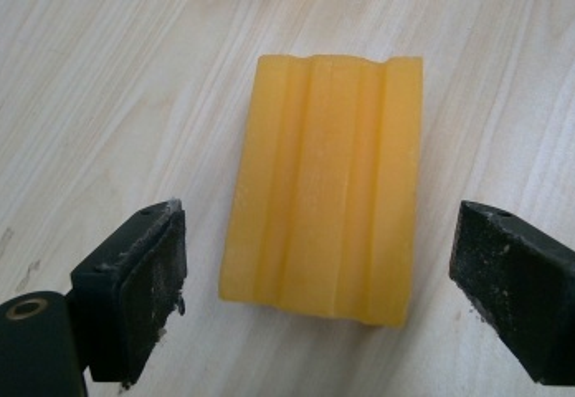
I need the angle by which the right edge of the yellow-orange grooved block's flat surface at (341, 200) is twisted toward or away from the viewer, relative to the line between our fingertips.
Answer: 10° toward the viewer.
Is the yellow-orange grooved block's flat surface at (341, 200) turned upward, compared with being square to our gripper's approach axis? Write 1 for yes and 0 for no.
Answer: 1
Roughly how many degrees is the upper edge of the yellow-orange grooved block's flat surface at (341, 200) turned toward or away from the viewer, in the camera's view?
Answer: 12° away from the viewer.
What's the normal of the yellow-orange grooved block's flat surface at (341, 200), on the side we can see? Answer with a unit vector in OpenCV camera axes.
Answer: x=-0.17, y=-0.22, z=-0.96
